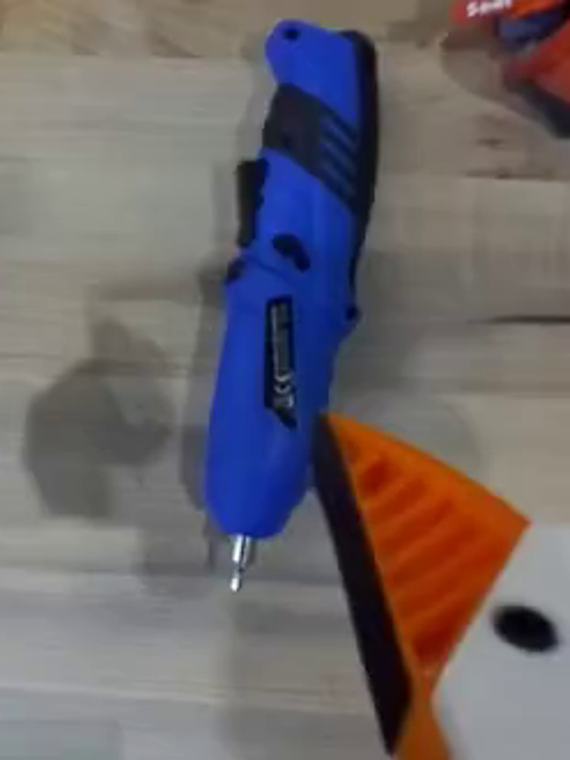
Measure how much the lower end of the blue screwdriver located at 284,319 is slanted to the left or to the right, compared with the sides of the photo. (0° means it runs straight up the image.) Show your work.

Ends: lower 233,589; upper 340,25
Result: 11° left

